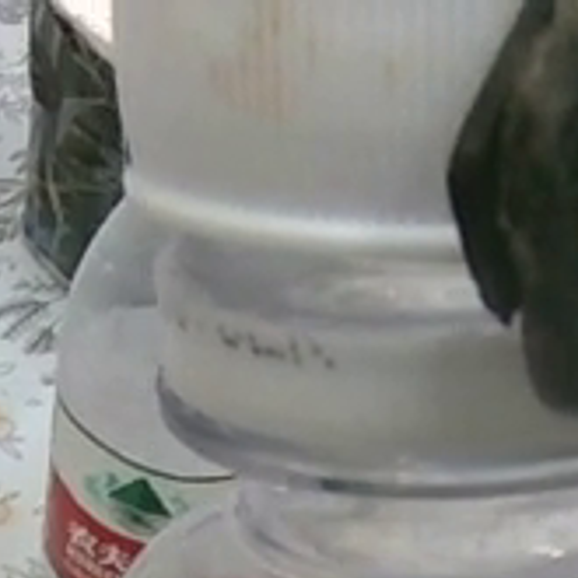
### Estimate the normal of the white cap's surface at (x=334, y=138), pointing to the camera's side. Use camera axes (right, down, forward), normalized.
x=-0.24, y=0.13, z=-0.96

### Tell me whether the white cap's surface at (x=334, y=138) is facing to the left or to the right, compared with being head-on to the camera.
To the left.

